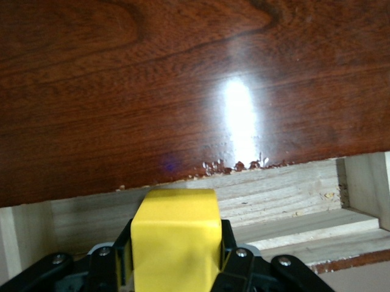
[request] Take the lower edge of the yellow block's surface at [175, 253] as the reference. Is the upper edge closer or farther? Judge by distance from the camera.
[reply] closer
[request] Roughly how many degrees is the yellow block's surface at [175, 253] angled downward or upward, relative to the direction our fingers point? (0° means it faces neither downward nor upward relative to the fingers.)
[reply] down by 2°
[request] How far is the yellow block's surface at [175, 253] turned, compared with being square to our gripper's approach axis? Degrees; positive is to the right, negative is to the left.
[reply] 1
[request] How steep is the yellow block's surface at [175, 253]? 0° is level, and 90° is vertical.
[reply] 11°
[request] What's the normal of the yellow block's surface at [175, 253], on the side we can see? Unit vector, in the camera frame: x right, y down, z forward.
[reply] x=0.03, y=0.15, z=-0.99
